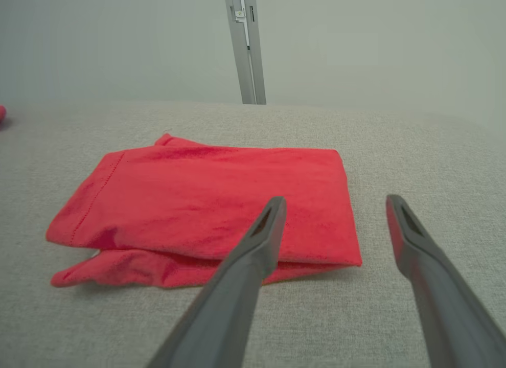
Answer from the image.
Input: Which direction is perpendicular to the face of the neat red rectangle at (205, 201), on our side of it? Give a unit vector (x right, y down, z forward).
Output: [-0.10, -0.71, -0.69]
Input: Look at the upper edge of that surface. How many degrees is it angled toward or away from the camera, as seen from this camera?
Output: 43 degrees away from the camera
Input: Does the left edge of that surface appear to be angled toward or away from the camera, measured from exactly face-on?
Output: Away from the camera
